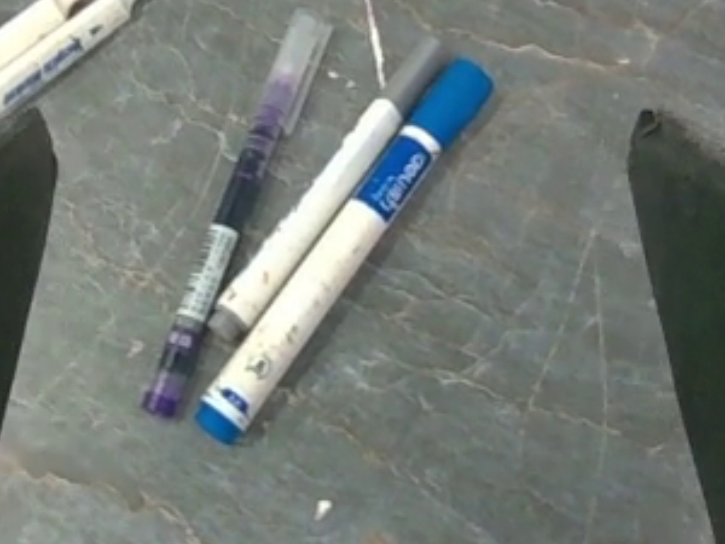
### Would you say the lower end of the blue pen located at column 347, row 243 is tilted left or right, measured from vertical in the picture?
left

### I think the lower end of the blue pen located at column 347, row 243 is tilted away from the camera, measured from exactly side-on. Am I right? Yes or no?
no

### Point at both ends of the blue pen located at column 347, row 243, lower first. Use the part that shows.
column 208, row 433 and column 476, row 66

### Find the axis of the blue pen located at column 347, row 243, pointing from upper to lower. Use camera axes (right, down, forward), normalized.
x=-0.57, y=0.78, z=-0.26

